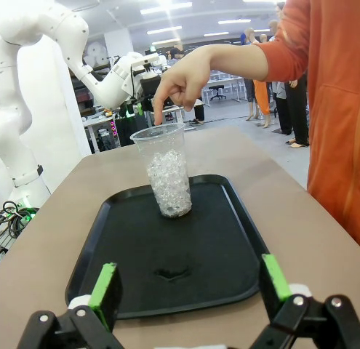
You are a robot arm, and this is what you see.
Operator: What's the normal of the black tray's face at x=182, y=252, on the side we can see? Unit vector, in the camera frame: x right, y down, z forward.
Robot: x=-0.21, y=-0.91, z=-0.37
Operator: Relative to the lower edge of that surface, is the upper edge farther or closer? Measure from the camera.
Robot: farther
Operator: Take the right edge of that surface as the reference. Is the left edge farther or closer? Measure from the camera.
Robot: farther
